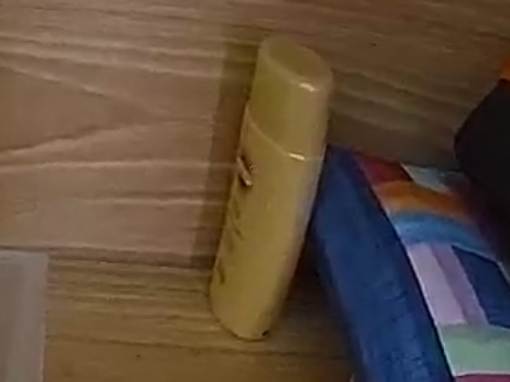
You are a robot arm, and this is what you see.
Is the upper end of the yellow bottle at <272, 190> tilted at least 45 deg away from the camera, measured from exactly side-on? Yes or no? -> no
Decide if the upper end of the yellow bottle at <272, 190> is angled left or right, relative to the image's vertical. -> right
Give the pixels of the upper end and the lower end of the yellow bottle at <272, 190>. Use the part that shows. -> <300, 43> and <235, 334>
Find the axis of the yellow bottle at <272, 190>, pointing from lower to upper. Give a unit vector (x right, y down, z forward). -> [0.22, -0.85, -0.48]
